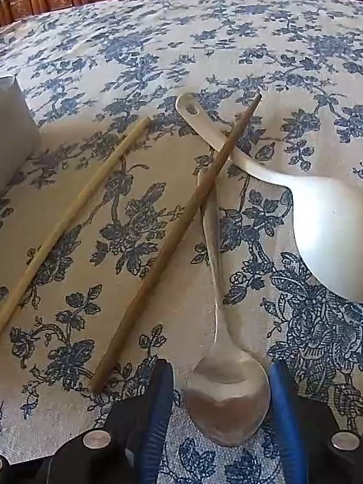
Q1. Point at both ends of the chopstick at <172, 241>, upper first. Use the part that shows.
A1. <260, 95> and <92, 392>

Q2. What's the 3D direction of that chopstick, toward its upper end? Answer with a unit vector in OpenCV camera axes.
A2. x=0.42, y=-0.76, z=0.49

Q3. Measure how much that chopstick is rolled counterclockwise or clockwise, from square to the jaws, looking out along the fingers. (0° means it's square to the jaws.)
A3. clockwise by 28 deg

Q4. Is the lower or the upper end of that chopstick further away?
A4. upper

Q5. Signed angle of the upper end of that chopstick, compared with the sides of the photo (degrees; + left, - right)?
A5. -29

